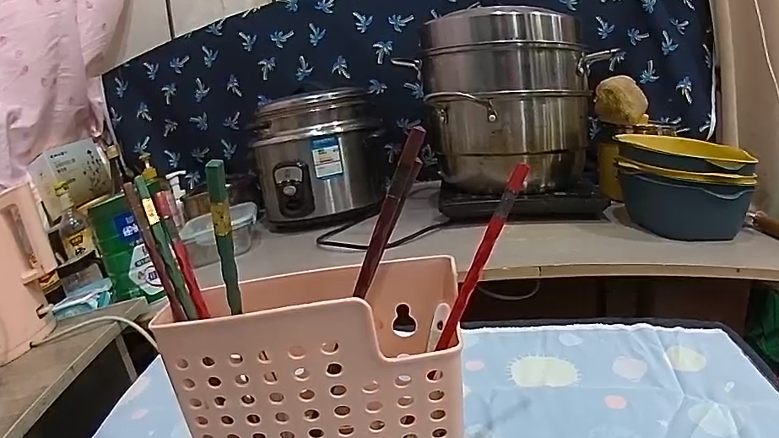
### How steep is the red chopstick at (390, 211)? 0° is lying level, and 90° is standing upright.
63 deg.

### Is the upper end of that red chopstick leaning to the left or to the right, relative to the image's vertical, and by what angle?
21 deg right.

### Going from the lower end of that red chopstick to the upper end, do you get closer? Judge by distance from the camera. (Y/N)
Y

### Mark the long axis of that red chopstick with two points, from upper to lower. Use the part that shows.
(423, 127) and (359, 297)

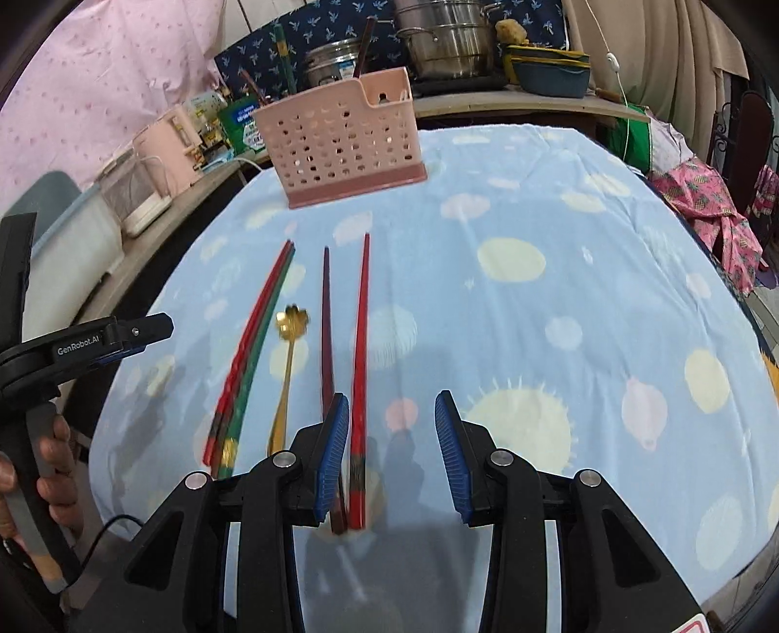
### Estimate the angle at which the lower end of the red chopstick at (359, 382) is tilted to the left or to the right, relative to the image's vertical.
2 deg left.

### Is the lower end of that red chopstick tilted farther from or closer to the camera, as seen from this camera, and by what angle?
38 deg closer.

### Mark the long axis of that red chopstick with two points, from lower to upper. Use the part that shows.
(357, 529) and (367, 233)

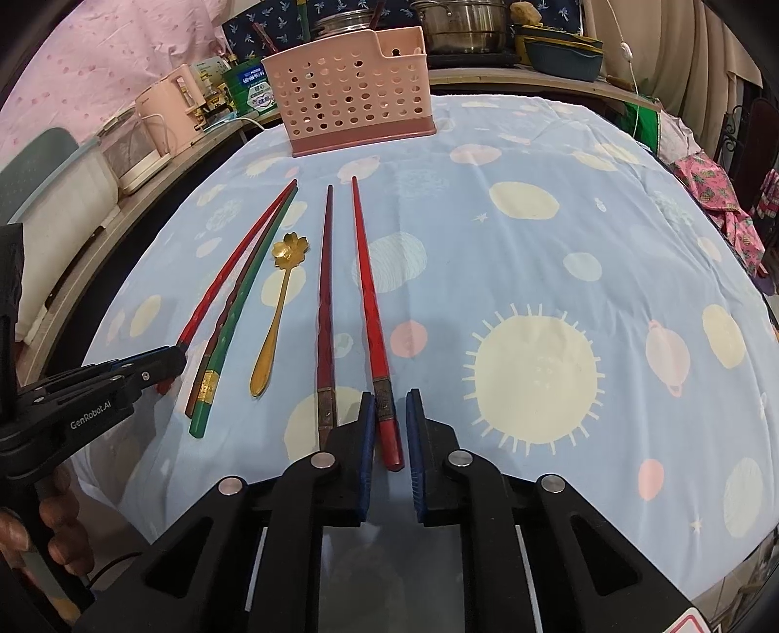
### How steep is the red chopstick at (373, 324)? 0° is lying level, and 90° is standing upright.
0 deg.

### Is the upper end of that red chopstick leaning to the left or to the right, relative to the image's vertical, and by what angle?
8 deg left.

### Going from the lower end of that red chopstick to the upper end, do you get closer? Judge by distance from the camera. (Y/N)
N

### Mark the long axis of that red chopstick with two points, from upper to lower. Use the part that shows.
(353, 176) and (395, 471)

